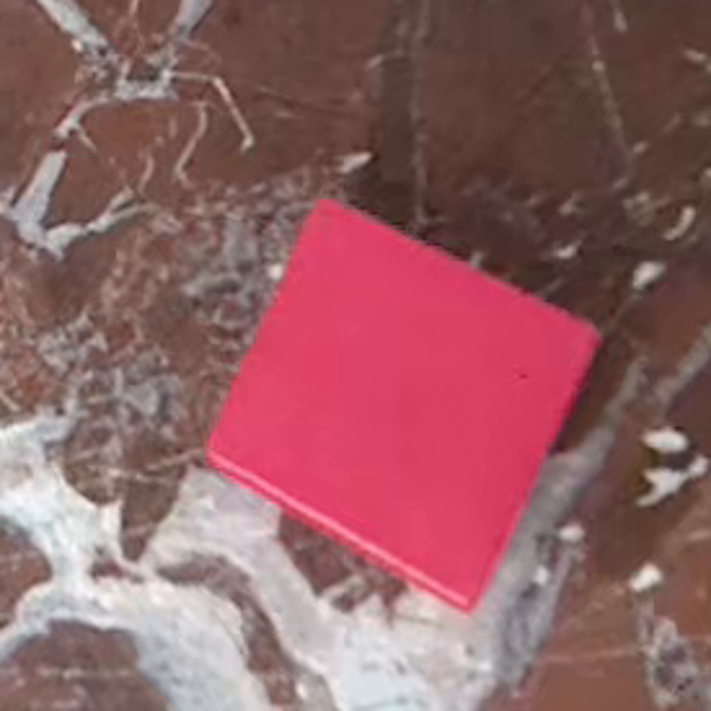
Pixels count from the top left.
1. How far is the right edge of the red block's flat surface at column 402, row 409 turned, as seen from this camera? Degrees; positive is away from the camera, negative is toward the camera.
-7
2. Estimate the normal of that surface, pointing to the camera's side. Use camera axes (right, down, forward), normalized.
x=-0.14, y=-0.03, z=-0.99
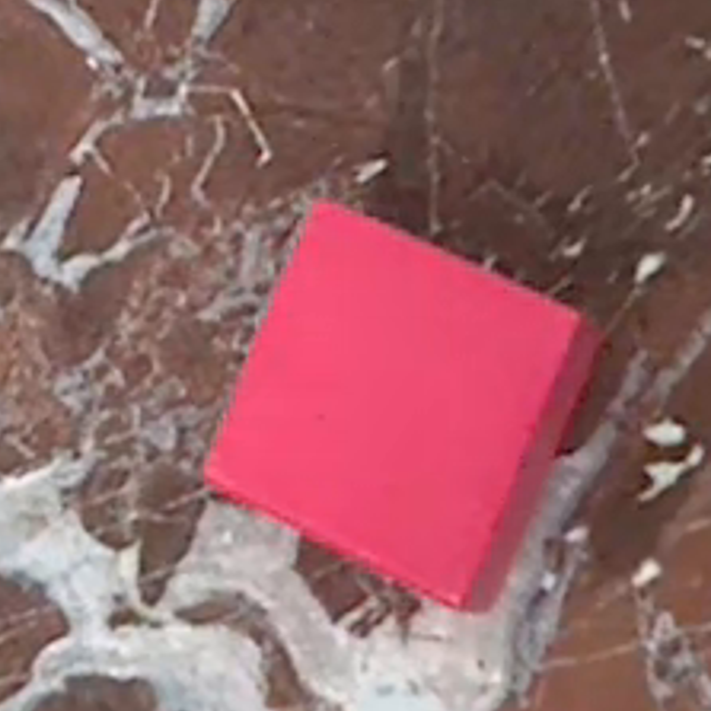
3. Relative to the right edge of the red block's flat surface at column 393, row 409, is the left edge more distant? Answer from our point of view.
Yes
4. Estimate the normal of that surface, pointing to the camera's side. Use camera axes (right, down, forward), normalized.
x=-0.29, y=-0.12, z=-0.95
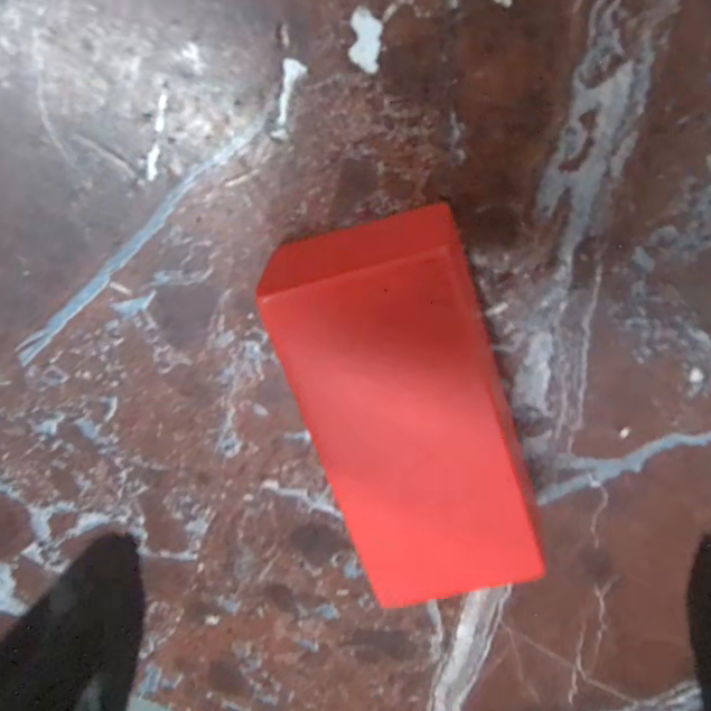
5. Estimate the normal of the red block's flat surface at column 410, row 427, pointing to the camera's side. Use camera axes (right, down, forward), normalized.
x=-0.11, y=0.60, z=-0.80
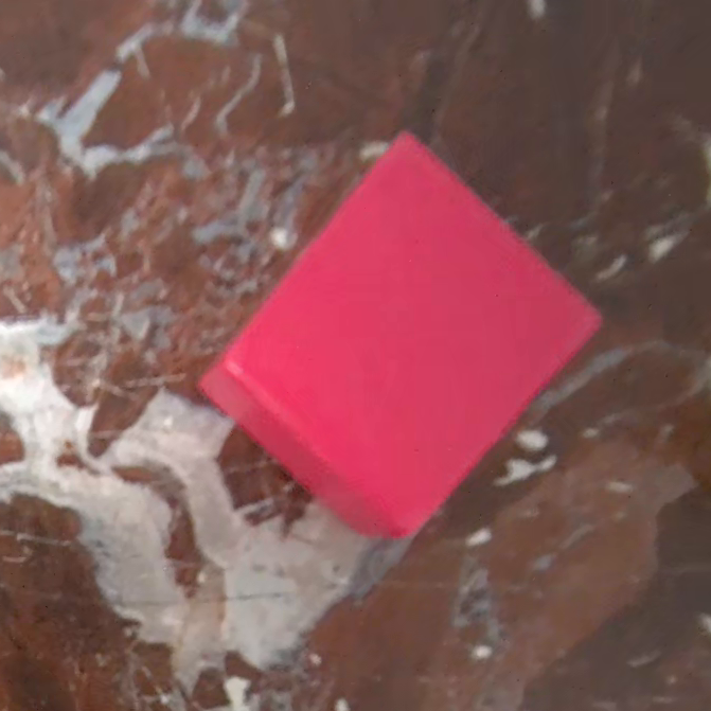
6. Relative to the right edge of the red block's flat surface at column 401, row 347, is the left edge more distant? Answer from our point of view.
No
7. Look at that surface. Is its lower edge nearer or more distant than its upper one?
Nearer
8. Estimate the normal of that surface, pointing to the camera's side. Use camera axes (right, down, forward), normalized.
x=0.36, y=-0.16, z=-0.92
